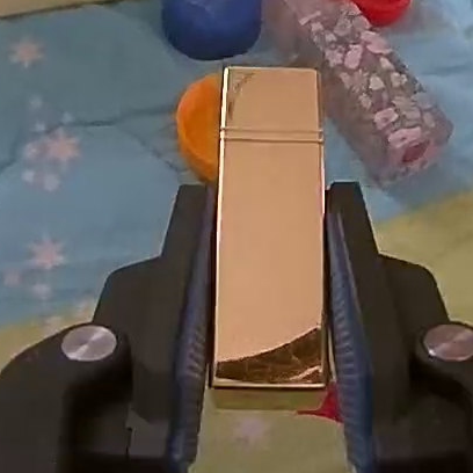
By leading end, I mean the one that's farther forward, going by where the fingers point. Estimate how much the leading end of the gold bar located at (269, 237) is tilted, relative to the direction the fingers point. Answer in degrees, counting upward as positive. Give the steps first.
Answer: Ends: upper (267, 66); lower (270, 407)
Axis, lower to upper (right, down, forward): x=0.01, y=-0.94, z=0.35
Fingers: x=0.04, y=-0.54, z=0.84
Result: 37
